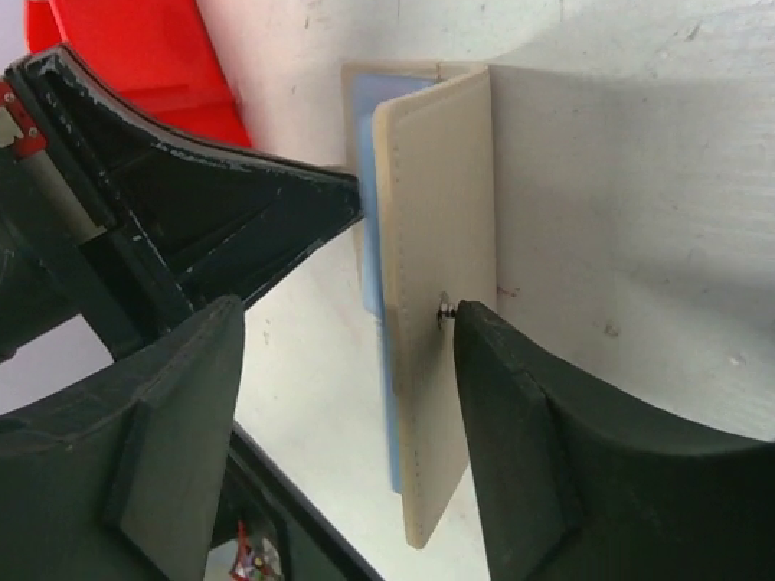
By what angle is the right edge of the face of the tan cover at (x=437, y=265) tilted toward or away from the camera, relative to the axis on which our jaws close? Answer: away by 61 degrees
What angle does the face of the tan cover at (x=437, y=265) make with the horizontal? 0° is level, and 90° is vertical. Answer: 62 degrees
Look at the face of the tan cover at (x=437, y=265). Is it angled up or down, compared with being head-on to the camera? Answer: down
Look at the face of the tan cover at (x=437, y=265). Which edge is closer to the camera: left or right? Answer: left
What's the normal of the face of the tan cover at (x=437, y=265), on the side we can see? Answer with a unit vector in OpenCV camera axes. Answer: (0.89, 0.10, -0.44)
